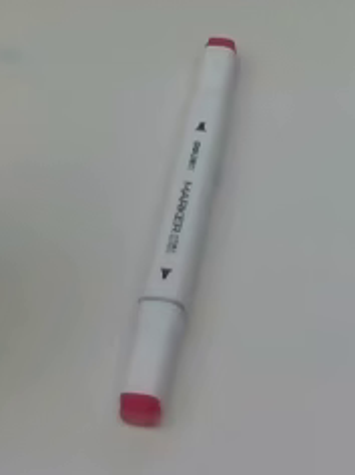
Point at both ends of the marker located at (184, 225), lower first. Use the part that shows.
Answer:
(139, 426) and (226, 38)
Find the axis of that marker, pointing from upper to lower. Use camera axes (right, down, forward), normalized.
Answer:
x=-0.19, y=0.82, z=-0.53
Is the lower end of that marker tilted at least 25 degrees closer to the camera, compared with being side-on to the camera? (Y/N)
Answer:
Y
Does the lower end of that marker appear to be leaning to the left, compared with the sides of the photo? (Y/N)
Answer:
Y
